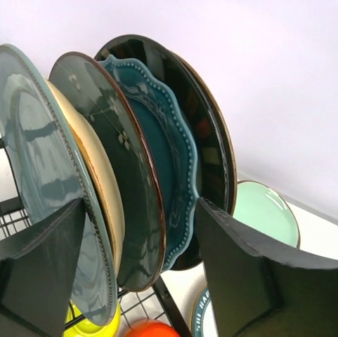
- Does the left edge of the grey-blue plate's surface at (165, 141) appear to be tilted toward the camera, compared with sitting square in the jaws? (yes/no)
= no
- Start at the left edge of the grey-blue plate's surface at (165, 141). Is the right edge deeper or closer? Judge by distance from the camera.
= closer
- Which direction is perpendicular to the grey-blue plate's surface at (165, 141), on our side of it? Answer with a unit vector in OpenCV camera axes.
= (-0.62, 0.16, -0.77)
